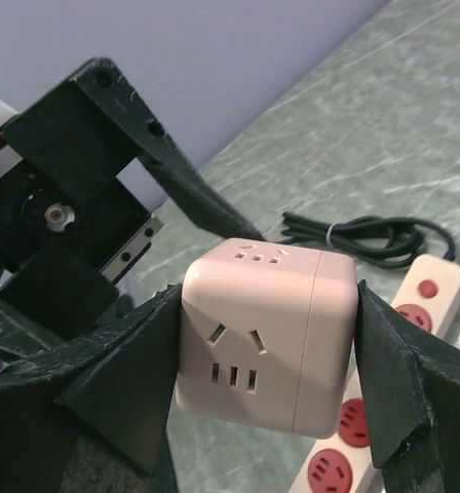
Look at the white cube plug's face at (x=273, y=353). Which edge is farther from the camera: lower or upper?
lower
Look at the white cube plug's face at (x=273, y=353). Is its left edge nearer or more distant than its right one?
more distant
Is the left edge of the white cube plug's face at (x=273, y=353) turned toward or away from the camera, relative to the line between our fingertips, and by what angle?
away by 7 degrees
